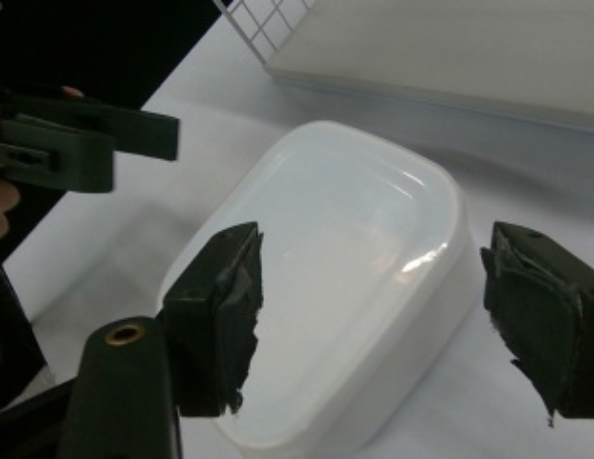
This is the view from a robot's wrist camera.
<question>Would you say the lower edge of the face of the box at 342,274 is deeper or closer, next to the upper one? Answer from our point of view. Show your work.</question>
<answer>Normal (right, down, forward): x=-0.55, y=-0.45, z=-0.71
Result: closer</answer>
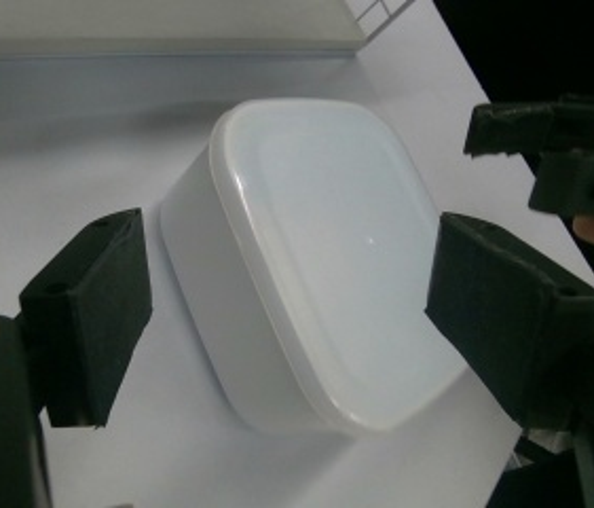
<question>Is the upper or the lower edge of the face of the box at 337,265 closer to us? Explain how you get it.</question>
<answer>Normal (right, down, forward): x=0.63, y=-0.33, z=-0.71
Result: the lower edge</answer>
